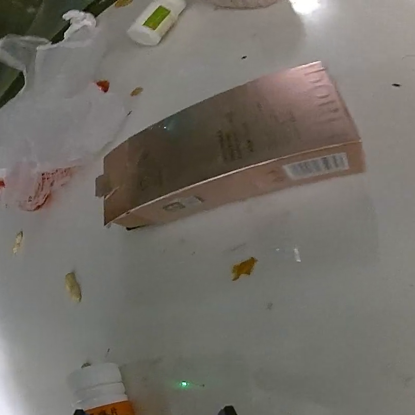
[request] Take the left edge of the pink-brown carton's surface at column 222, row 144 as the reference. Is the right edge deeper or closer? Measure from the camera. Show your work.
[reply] Normal (right, down, forward): x=-0.51, y=-0.31, z=-0.81
Result: Closer
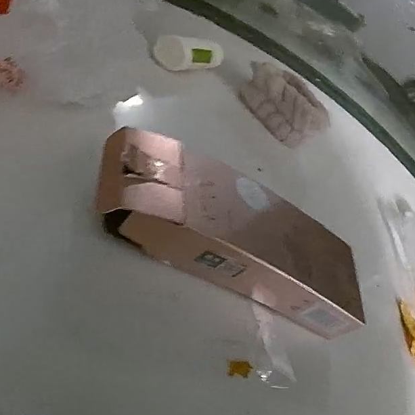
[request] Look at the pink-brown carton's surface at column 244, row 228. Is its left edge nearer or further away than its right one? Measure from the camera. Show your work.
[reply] Normal (right, down, forward): x=0.56, y=-0.55, z=-0.62
Result: Nearer
